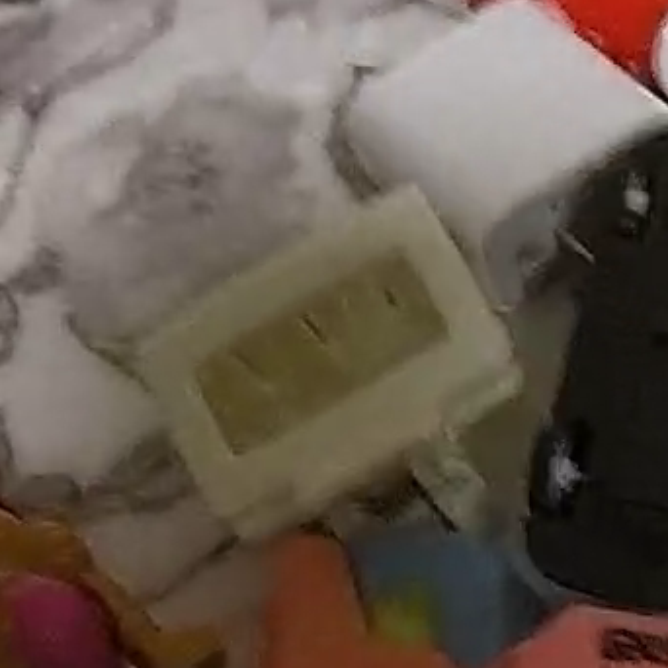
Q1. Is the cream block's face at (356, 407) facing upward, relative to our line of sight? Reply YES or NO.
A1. YES

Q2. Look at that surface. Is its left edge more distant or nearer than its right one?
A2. more distant

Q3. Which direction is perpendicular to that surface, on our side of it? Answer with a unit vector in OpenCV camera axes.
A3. x=-0.27, y=-0.32, z=-0.91

